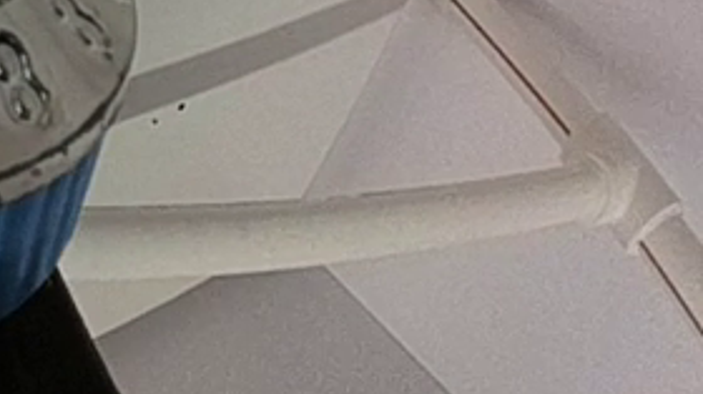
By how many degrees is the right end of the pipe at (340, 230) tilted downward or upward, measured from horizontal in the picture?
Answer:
Up by 6°
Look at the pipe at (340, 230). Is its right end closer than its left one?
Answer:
No
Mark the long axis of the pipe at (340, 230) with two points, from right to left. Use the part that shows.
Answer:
(615, 185) and (64, 245)
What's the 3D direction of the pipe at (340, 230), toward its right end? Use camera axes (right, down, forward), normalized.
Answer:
x=0.80, y=-0.04, z=0.60
